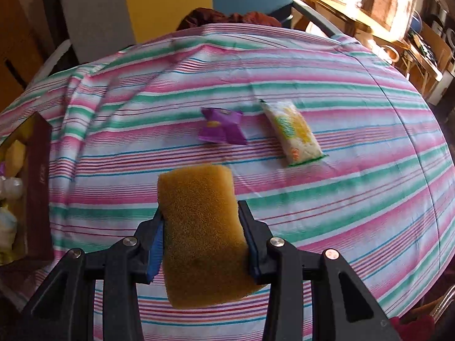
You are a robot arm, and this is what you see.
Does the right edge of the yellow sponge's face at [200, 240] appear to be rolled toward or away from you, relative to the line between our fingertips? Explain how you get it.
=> Normal (right, down, forward): [-0.08, -0.26, -0.96]
Line between the fingertips: [0.99, 0.00, 0.13]
Result: Toward
